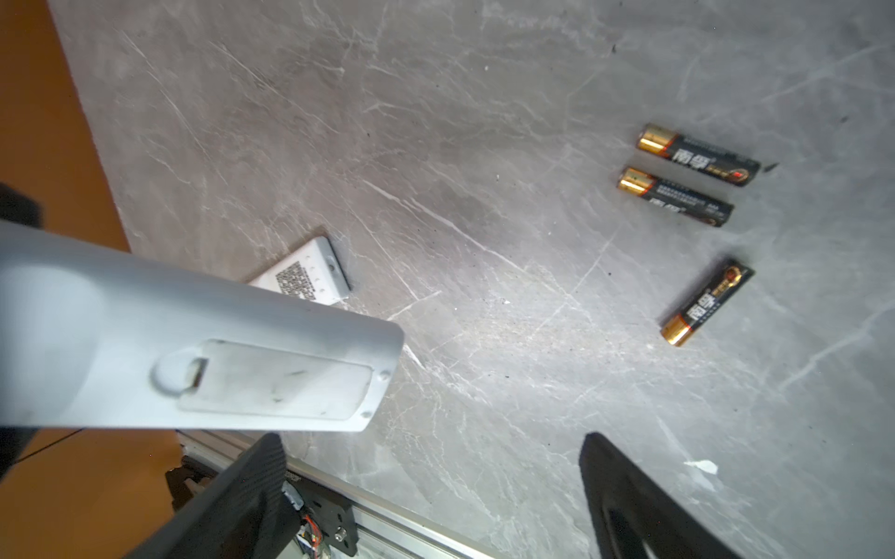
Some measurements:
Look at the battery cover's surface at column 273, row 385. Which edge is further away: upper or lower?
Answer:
lower
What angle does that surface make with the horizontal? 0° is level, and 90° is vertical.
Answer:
56°
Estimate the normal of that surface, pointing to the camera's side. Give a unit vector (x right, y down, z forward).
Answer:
(0.49, 0.35, -0.80)
